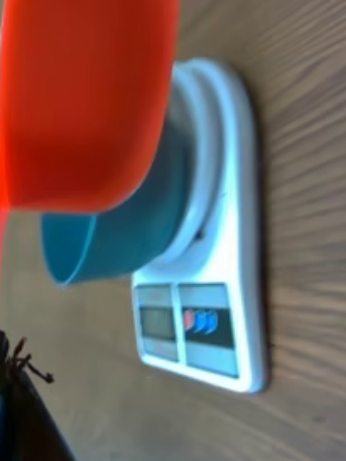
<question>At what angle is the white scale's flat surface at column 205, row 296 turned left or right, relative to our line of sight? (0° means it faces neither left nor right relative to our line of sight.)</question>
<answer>Left by 60°</answer>
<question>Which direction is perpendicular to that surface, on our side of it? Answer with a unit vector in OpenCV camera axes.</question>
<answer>x=-0.89, y=0.01, z=-0.45</answer>
